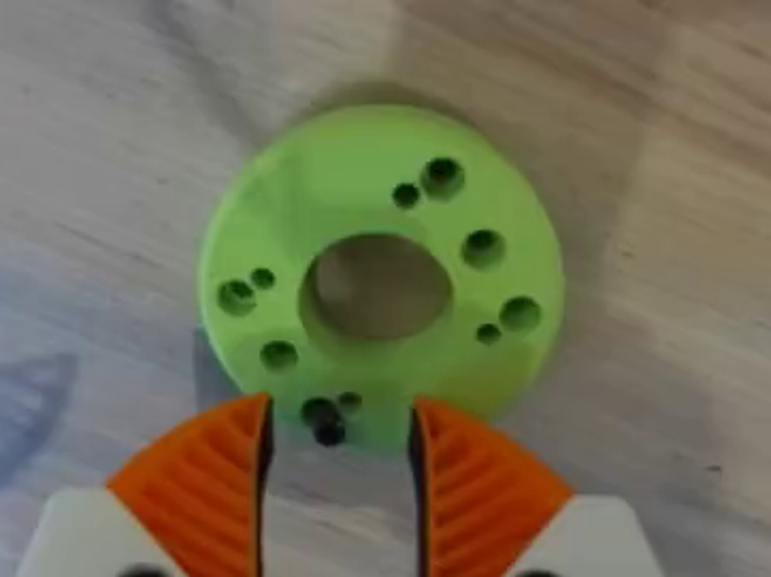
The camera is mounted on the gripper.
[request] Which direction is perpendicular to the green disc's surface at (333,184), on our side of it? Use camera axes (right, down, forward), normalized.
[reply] x=-0.05, y=0.39, z=-0.92
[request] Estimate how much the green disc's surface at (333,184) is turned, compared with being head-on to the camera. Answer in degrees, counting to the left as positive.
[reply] 6
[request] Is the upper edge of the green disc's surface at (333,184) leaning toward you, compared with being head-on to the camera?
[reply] yes
